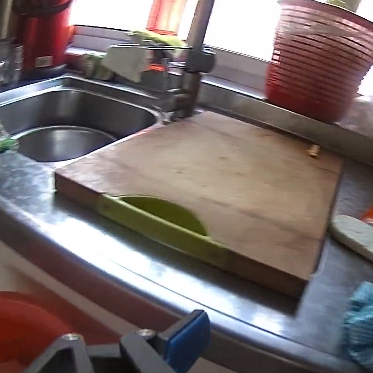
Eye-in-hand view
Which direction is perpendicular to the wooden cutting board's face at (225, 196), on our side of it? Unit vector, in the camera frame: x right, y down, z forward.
[0.16, -0.88, -0.45]
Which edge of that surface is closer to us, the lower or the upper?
Lower.
